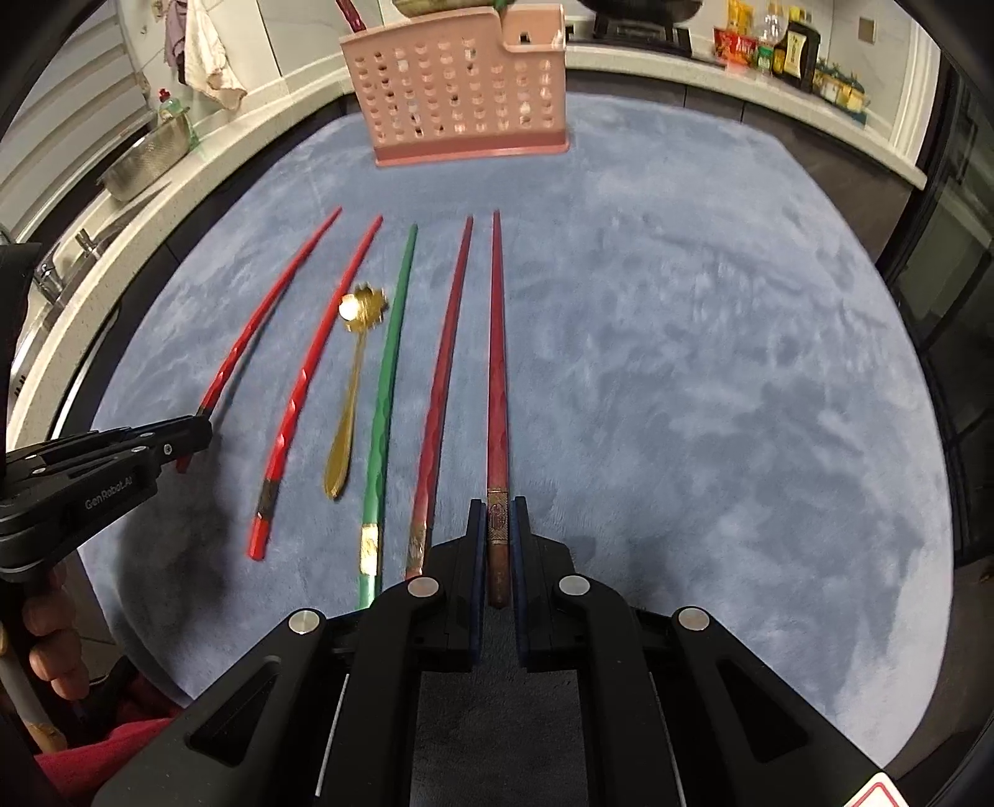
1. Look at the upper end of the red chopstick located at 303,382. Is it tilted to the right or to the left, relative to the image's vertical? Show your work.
Ends: upper 380,215; lower 254,559
Result: Right.
